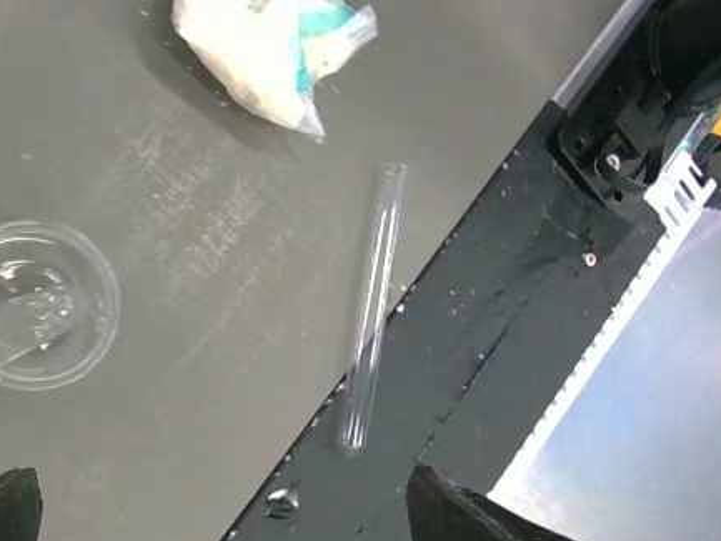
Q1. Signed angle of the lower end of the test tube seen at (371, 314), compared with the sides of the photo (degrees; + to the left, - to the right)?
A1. 9

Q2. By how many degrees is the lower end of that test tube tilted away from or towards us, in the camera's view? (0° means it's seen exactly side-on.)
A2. 7 deg towards us.

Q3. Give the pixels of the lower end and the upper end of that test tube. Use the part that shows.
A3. (348, 455) and (394, 163)

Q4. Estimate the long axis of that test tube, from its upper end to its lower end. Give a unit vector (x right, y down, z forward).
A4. x=-0.13, y=0.98, z=-0.18

